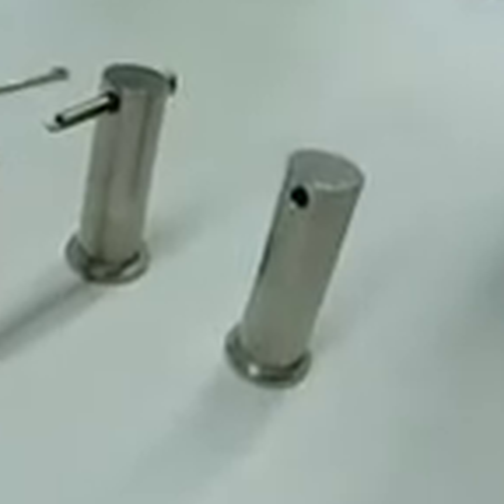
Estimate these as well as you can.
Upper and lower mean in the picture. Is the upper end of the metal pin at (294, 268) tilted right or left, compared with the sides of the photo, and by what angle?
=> 17° right
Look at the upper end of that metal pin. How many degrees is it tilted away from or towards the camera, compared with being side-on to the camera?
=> 38° towards the camera
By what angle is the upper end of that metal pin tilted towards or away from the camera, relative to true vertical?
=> 2° towards the camera
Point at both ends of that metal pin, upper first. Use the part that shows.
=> (328, 152) and (258, 382)
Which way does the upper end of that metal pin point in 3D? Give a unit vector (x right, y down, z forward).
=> [0.20, -0.78, -0.59]
